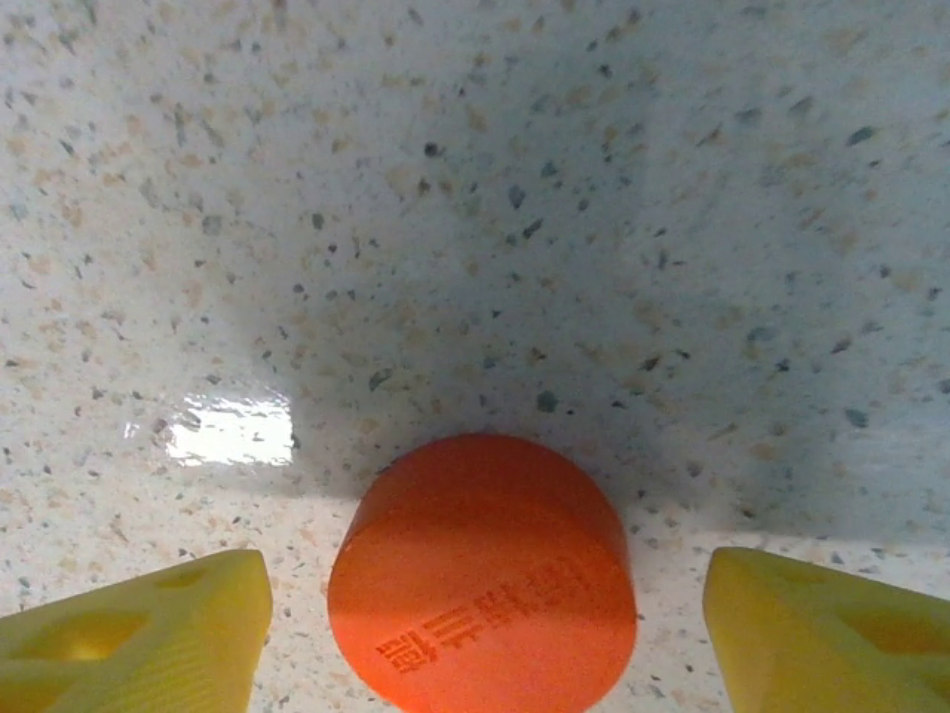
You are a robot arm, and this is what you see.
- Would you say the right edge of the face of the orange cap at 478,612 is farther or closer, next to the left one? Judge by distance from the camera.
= Closer
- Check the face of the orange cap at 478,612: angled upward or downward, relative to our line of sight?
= Down
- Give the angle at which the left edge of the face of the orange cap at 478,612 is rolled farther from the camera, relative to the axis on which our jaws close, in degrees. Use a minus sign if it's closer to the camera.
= 6
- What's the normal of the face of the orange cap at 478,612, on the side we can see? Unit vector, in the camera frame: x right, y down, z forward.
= (-0.12, 0.35, -0.93)
